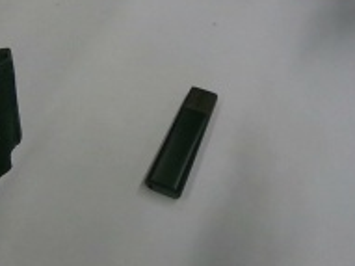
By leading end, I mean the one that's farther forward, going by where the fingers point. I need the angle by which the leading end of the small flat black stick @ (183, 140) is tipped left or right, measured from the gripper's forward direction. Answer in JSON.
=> {"direction": "right", "degrees": 24}
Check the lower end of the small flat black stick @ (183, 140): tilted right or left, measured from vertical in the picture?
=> Left
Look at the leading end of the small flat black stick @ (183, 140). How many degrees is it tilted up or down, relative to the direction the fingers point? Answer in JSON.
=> {"direction": "up", "degrees": 31}
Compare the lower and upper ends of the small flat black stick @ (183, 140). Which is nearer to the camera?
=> Lower
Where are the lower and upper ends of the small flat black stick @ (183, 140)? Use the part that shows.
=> (160, 194) and (205, 89)
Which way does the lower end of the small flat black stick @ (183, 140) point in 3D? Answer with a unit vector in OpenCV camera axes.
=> (-0.36, 0.81, -0.47)
